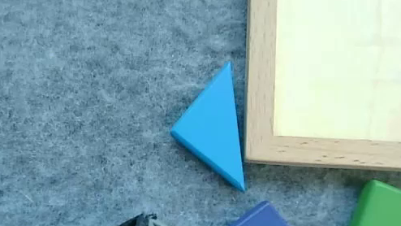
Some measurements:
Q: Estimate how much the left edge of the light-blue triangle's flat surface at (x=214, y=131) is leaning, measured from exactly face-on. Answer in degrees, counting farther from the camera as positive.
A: -2
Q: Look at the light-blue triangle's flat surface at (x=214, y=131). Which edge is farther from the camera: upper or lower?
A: upper
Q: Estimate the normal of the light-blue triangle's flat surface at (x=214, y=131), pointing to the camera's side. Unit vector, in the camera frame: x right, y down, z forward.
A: [0.00, -0.28, -0.96]
